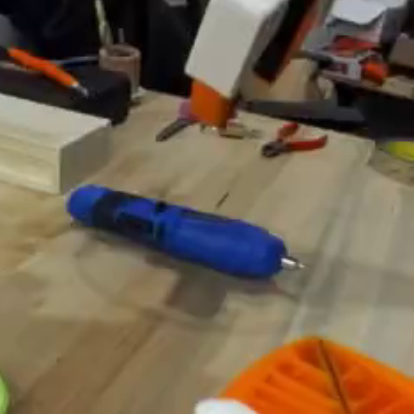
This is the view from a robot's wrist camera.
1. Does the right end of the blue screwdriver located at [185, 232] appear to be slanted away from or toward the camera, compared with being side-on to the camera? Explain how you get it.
Ends: right [301, 268]; left [69, 197]
Axis, left to right (right, down, forward): x=0.90, y=0.26, z=-0.35
Result: toward
